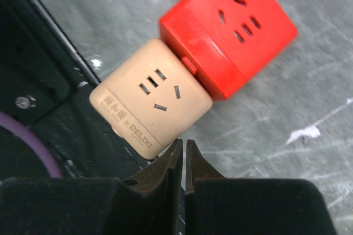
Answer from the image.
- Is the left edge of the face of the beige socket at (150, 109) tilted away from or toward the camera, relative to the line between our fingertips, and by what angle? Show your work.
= Normal (right, down, forward): (0.00, 0.13, -0.99)
Line between the fingertips: (1.00, 0.00, -0.08)
Result: Toward the camera by 5 degrees.
